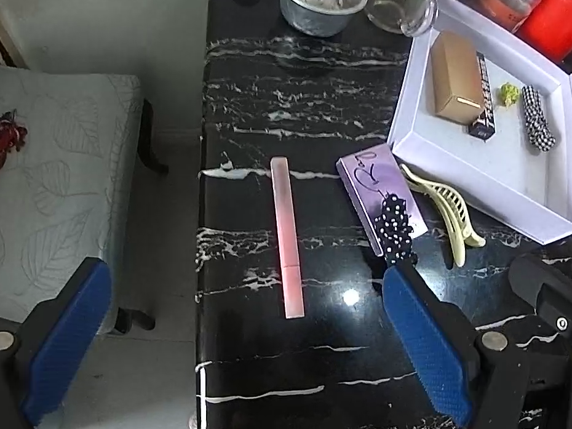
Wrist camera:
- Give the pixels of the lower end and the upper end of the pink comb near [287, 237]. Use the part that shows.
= [296, 317] and [277, 156]
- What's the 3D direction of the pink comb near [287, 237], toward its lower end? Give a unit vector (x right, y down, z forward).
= x=0.12, y=0.96, z=-0.25
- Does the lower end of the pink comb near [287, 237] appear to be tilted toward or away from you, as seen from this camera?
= Toward me.
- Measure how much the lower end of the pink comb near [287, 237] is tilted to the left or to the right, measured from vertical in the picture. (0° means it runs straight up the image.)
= To the right by 7 degrees.
